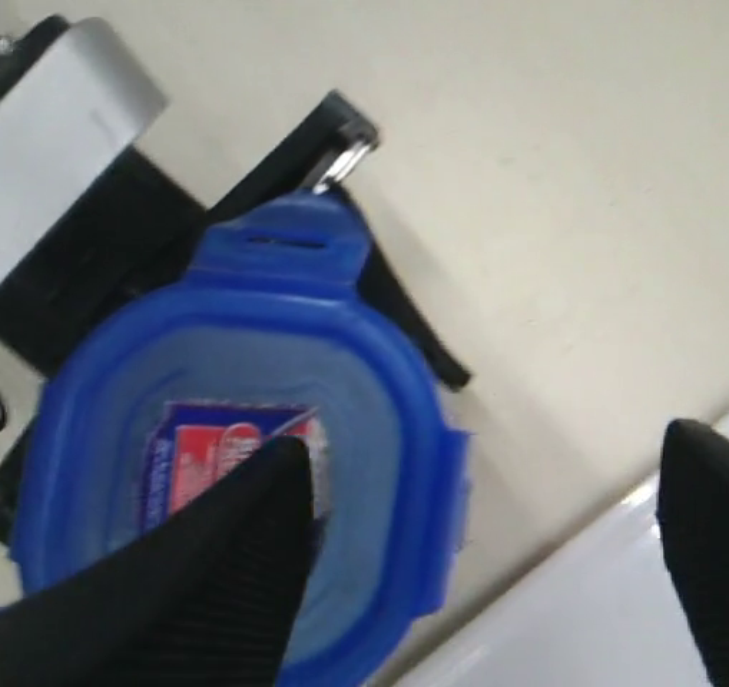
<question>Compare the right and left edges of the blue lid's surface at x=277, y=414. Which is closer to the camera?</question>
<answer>the right edge</answer>
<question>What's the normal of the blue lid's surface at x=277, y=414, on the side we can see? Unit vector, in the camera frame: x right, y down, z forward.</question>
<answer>x=-0.21, y=0.05, z=-0.98</answer>
